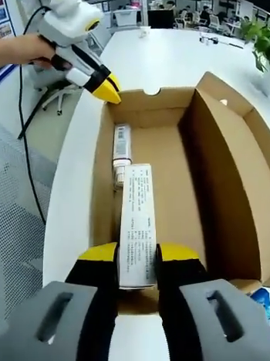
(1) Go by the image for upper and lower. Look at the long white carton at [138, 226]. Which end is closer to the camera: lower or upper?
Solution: the lower end
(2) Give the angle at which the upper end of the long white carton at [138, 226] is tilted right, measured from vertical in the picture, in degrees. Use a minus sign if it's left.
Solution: 2
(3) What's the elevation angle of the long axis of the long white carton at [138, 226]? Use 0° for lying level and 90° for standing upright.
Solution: 15 degrees
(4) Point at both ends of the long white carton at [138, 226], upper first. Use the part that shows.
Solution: [139, 164] and [136, 288]
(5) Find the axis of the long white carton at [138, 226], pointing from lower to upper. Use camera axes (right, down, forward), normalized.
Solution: x=0.04, y=-0.73, z=0.68
